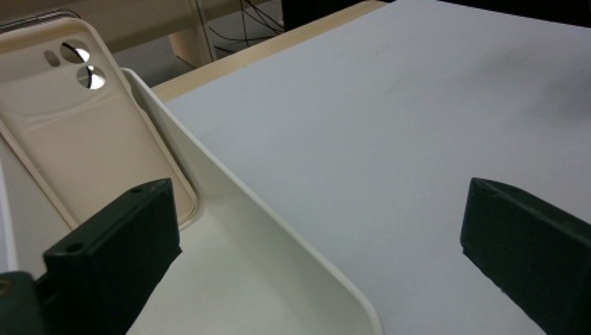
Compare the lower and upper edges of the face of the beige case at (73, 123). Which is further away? The upper edge.
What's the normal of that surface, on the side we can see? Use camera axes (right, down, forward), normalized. x=0.41, y=-0.10, z=-0.90
